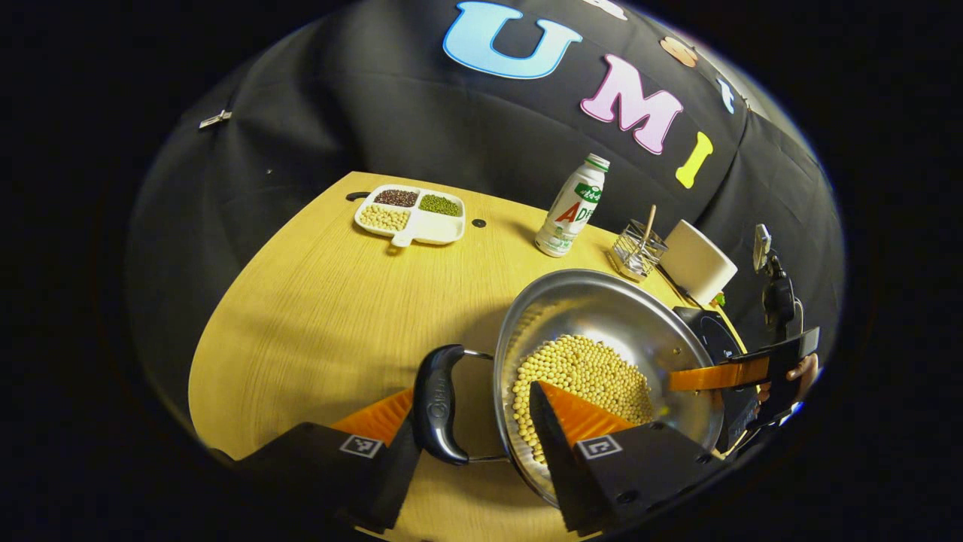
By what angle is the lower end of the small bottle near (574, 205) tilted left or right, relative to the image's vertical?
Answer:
30° left.
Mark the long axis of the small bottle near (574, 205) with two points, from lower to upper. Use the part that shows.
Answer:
(545, 253) and (601, 157)
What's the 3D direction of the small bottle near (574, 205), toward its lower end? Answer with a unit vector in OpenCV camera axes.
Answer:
x=-0.34, y=0.78, z=0.53
